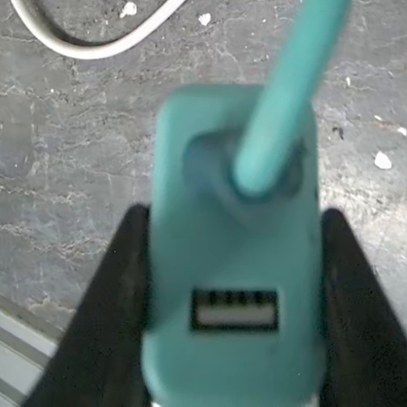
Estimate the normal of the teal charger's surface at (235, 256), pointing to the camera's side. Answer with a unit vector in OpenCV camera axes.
x=-0.02, y=0.15, z=-0.99
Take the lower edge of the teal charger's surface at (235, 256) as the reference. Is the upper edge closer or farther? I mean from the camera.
Closer
